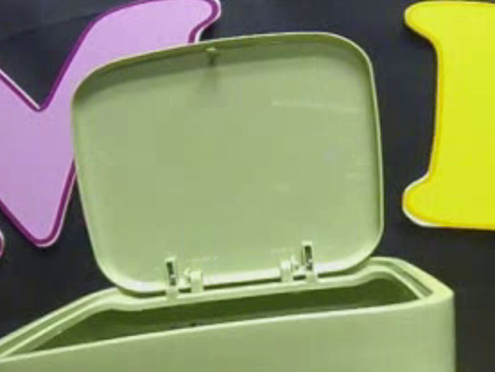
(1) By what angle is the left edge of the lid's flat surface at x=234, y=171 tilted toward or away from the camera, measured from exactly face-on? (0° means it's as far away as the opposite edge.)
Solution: 7° away from the camera.
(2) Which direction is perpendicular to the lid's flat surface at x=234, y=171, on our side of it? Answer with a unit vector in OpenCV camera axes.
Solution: x=-0.10, y=-0.02, z=-1.00
